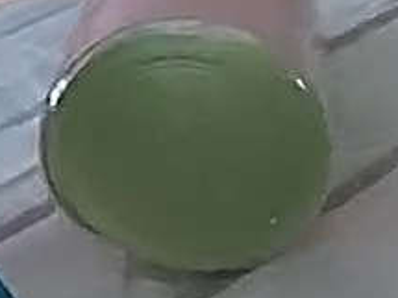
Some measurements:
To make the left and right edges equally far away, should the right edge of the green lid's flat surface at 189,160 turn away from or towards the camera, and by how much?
turn it 3° away from the camera

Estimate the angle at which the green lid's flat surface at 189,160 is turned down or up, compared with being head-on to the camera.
25° down

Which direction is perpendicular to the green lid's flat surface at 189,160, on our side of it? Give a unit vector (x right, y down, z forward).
(-0.03, 0.41, -0.91)

